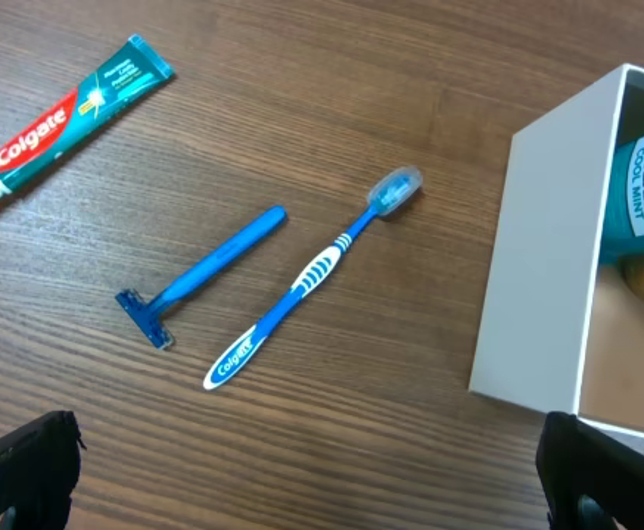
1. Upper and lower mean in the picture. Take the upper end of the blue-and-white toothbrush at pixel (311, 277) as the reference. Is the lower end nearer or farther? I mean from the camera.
nearer
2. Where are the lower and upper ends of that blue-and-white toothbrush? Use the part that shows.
(206, 389) and (414, 166)
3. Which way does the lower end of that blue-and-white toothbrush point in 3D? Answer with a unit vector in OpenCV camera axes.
[-0.67, 0.72, -0.20]
